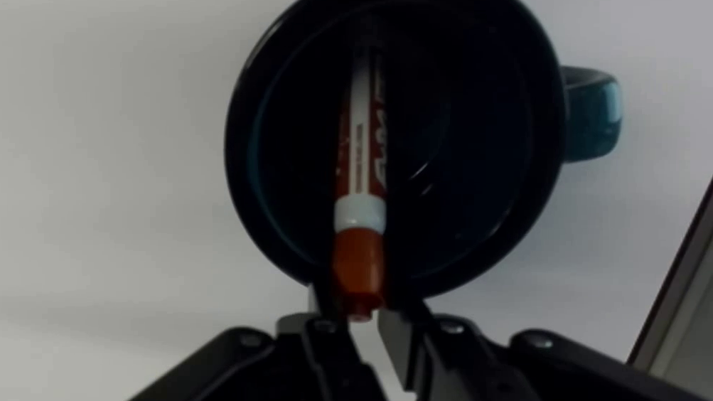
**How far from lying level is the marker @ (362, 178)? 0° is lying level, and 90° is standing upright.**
42°

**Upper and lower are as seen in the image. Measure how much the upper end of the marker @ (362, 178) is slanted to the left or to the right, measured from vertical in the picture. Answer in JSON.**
{"direction": "right", "degrees": 2}

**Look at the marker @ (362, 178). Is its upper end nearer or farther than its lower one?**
farther

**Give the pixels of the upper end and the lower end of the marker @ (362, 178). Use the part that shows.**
(368, 23) and (356, 321)

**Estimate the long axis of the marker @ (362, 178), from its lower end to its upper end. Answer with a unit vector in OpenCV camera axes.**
x=0.03, y=-0.91, z=0.40

